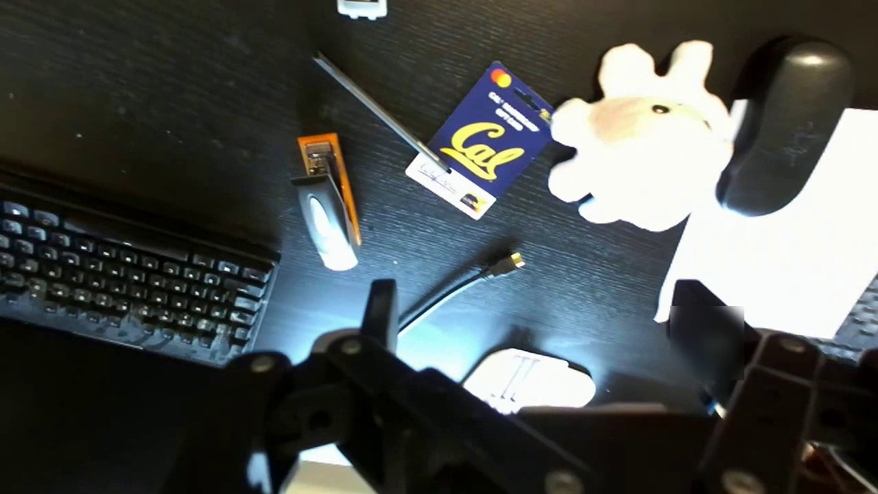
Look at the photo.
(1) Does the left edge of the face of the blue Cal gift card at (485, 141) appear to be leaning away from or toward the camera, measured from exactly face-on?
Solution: toward the camera
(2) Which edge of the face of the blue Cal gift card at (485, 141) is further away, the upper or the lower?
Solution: the lower edge
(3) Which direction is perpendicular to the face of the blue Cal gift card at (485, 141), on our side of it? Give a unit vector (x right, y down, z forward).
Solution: [0.08, 0.58, -0.81]
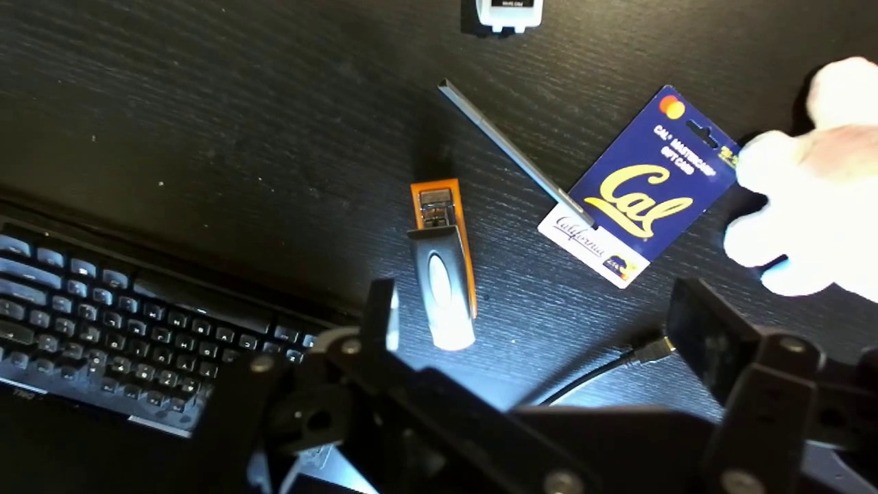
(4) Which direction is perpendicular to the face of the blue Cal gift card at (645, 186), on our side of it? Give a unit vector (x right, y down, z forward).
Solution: [-0.02, 0.46, -0.89]
